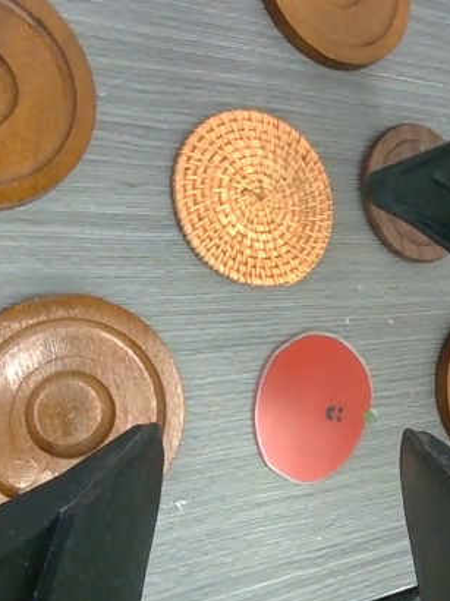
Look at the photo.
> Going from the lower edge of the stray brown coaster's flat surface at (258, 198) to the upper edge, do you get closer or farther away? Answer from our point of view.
Farther away.
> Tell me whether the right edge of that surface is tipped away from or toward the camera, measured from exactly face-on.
Away.
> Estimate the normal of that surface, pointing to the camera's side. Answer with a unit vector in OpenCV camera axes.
x=0.42, y=-0.08, z=-0.90
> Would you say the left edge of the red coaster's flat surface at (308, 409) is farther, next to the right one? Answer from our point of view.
Nope.
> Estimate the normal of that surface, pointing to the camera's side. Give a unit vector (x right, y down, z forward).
x=0.43, y=-0.09, z=-0.90
